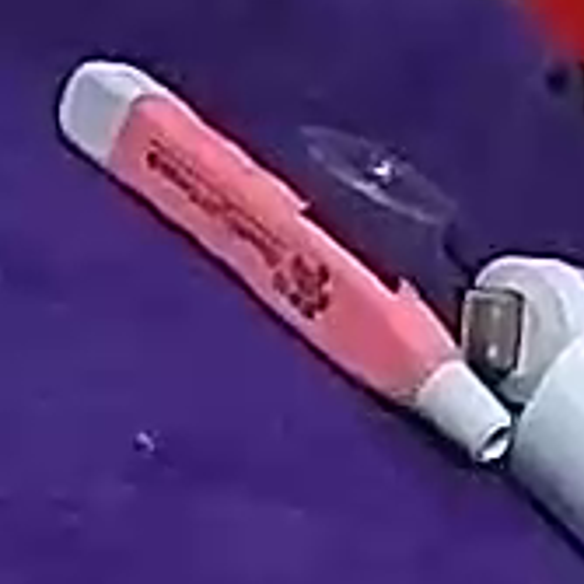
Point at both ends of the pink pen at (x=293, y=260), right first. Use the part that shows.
(x=502, y=454) and (x=71, y=80)

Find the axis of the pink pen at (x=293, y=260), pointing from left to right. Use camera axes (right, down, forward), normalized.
(0.67, 0.57, -0.48)

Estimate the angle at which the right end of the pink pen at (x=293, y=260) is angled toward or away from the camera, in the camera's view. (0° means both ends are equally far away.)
Toward by 30°

